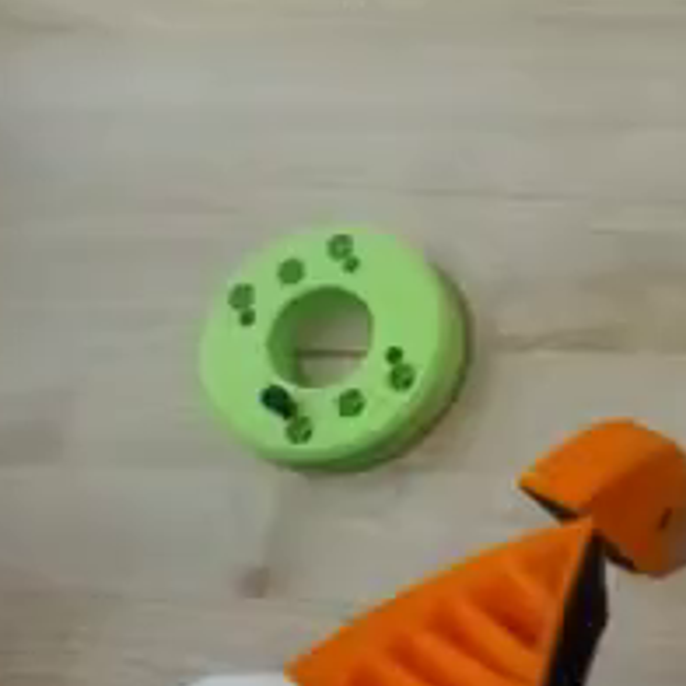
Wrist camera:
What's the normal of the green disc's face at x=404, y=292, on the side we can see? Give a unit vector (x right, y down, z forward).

[-0.42, -0.37, -0.82]

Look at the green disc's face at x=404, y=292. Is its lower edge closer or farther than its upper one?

closer

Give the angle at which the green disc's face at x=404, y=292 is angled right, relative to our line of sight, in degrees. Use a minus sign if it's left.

-25

